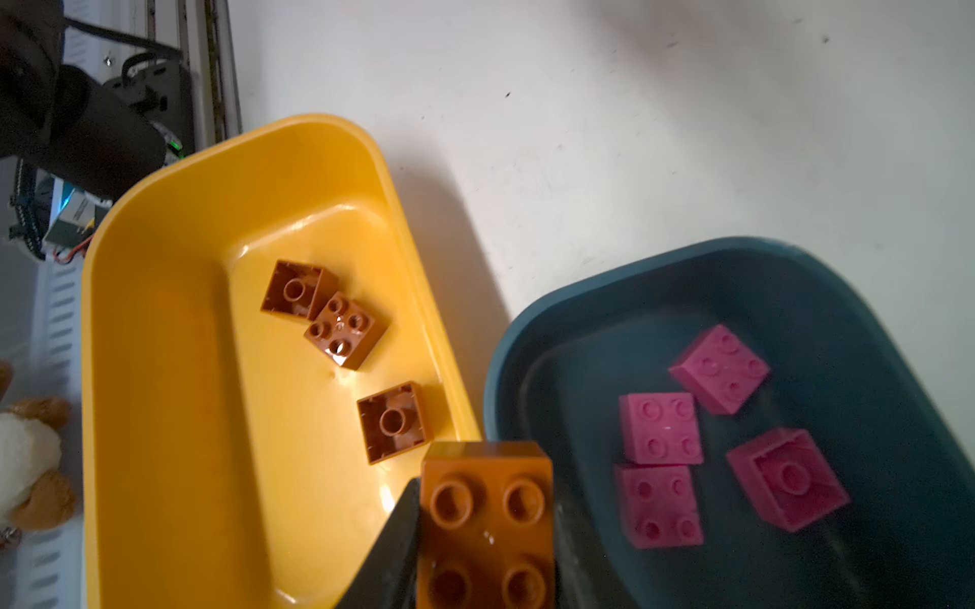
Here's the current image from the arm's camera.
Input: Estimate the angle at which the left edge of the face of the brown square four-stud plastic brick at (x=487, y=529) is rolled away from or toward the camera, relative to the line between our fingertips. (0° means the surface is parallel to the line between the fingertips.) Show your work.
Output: Normal (right, down, forward): [0.03, -0.17, -0.98]
Line between the fingertips: [1.00, 0.00, 0.01]
Result: 1 degree toward
